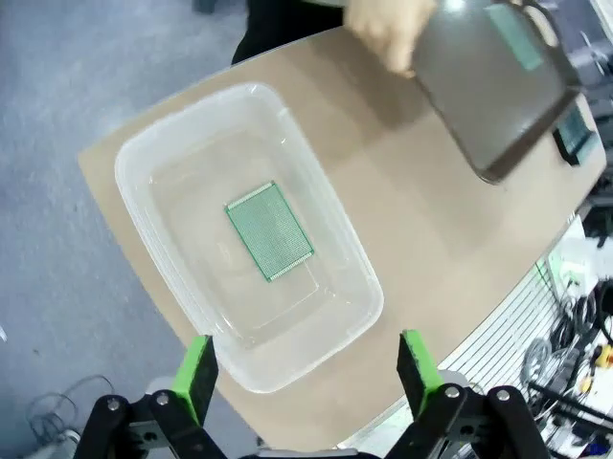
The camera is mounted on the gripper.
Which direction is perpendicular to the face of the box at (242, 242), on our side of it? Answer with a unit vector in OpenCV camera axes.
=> x=0.27, y=0.01, z=-0.96
